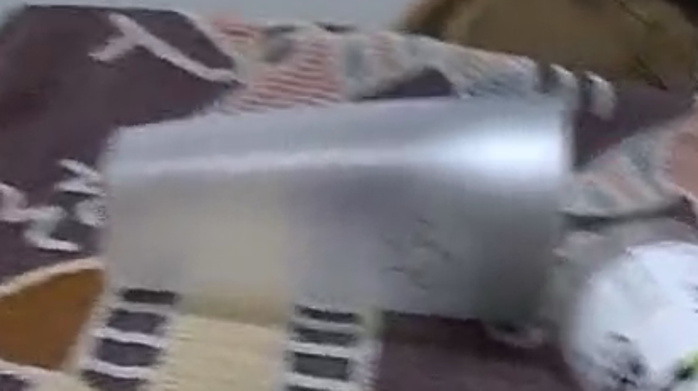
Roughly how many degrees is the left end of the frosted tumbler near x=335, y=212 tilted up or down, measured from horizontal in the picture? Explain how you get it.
Ends: left x=103, y=220; right x=569, y=216
Result: 1° down.
